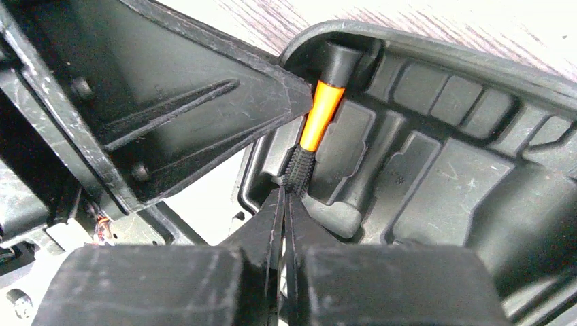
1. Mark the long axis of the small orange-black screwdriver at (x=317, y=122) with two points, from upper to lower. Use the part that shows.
(x=347, y=46) and (x=290, y=192)
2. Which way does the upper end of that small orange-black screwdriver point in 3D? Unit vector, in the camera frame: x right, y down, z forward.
(0.30, -0.82, -0.48)
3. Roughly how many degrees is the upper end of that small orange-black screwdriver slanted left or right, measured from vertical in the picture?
Right by 21°
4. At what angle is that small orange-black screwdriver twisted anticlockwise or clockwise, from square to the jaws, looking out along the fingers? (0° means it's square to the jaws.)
Clockwise by 18°
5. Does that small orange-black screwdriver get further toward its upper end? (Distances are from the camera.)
No
